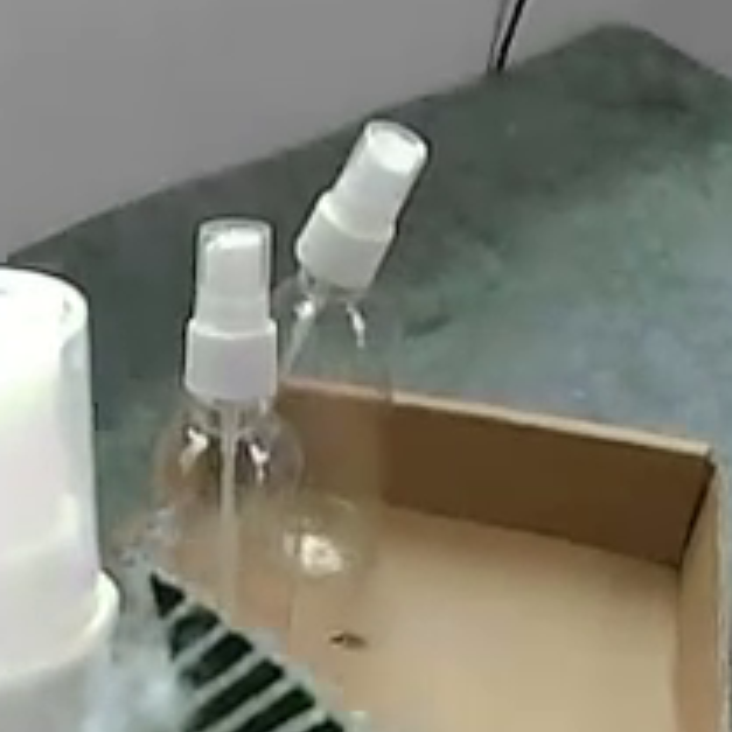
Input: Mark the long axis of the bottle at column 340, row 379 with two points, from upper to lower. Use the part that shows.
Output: column 346, row 123 and column 335, row 636
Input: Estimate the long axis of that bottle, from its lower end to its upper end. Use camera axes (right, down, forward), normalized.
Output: x=0.02, y=-0.78, z=-0.62
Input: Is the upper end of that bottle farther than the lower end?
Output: No
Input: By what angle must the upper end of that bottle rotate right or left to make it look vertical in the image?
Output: Turn it 1 deg left
